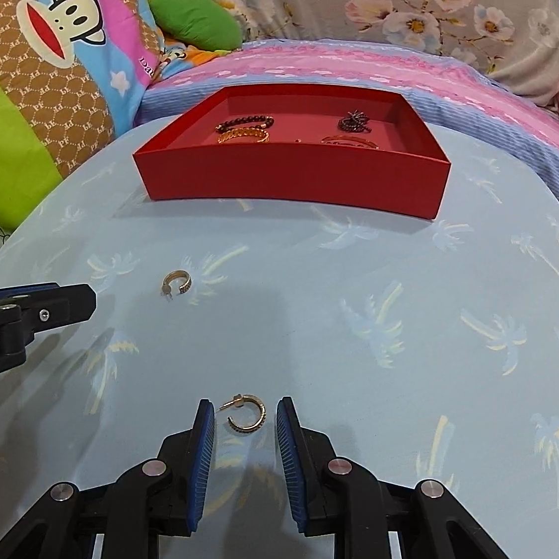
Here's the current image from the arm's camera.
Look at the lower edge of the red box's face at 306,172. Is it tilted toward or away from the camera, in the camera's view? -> away
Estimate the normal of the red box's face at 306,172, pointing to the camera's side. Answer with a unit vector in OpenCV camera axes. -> (-0.19, 0.75, -0.63)
